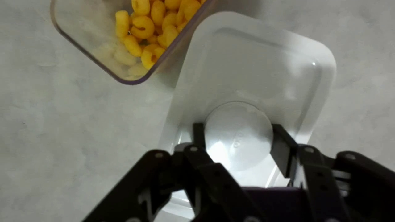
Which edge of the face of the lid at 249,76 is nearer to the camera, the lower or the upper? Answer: Upper.
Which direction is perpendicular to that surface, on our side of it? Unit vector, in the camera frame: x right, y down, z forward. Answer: [0.01, 0.31, -0.95]
